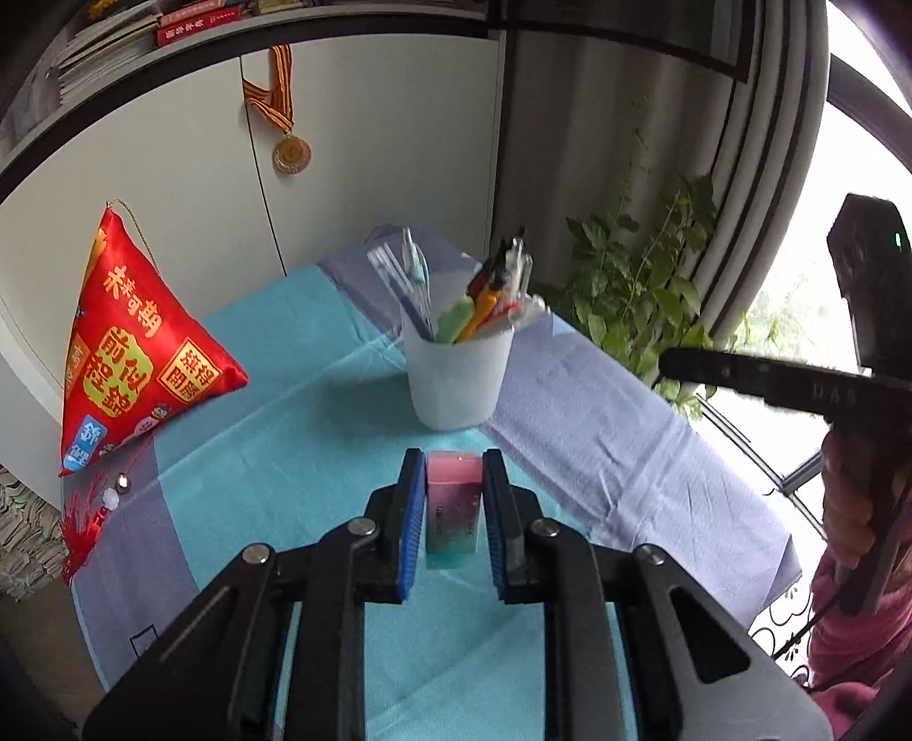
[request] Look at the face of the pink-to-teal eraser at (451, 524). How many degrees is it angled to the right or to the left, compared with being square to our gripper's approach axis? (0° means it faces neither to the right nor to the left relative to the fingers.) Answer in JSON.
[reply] {"direction": "right", "degrees": 4}
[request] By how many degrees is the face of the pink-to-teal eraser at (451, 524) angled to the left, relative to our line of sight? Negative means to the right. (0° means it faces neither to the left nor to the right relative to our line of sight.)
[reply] -6
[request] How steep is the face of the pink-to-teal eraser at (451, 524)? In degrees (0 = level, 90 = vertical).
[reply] 63 degrees
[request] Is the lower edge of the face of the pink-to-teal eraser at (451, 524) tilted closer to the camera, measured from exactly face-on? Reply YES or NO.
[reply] NO
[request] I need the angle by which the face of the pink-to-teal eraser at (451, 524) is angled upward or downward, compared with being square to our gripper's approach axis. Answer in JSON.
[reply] {"direction": "down", "degrees": 8}
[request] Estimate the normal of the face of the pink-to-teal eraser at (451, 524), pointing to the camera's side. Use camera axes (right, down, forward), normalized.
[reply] x=0.08, y=0.39, z=-0.92
